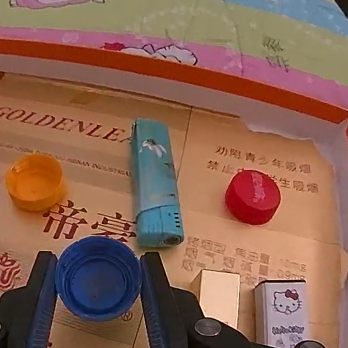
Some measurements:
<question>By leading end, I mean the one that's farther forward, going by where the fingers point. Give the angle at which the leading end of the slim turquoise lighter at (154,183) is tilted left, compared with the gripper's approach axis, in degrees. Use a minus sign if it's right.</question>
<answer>-2</answer>
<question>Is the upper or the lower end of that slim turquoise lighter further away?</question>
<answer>Upper</answer>
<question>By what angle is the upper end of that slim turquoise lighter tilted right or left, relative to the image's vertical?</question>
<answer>Left by 5 deg</answer>
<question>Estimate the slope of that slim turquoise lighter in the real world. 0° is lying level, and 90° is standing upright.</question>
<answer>2 deg</answer>
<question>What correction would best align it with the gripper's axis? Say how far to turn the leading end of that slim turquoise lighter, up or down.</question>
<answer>Turn it down by 34 deg</answer>
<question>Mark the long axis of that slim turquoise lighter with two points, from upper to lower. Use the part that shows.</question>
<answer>(148,117) and (159,248)</answer>
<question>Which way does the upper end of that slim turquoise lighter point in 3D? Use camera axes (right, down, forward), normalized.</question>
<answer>x=-0.11, y=-0.76, z=0.64</answer>
